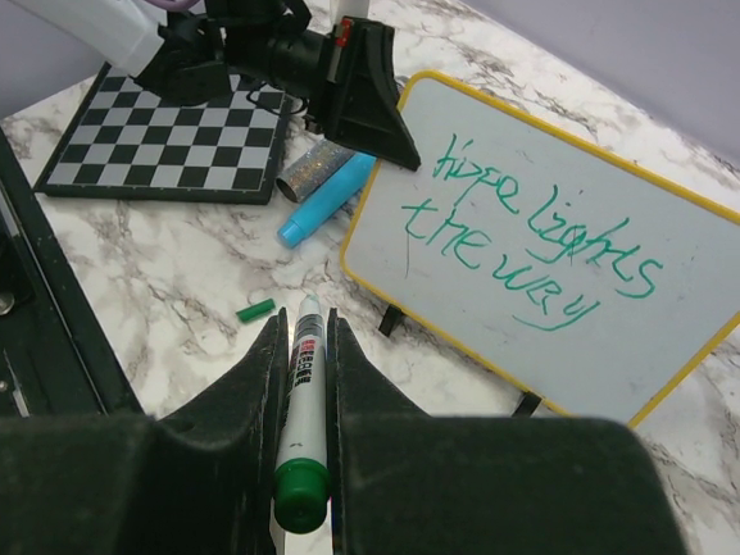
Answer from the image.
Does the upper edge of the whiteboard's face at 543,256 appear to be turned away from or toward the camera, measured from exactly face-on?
toward
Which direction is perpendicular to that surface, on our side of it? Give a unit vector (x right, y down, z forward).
x=-0.47, y=0.34, z=-0.82
